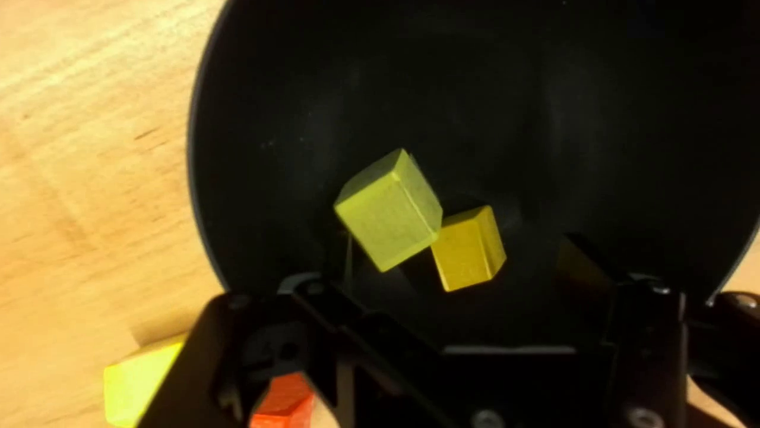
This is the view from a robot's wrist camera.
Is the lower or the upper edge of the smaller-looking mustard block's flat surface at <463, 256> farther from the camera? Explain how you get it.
Normal (right, down, forward): [-0.23, 0.22, -0.95]
Result: The lower edge.
